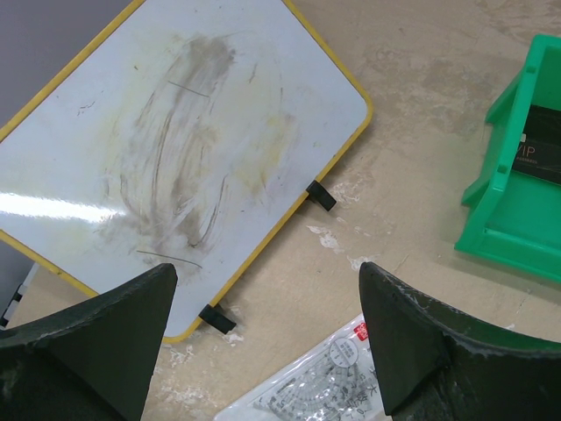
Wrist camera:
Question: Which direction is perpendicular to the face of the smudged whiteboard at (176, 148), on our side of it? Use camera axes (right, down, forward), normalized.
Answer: [0.31, 0.12, -0.94]

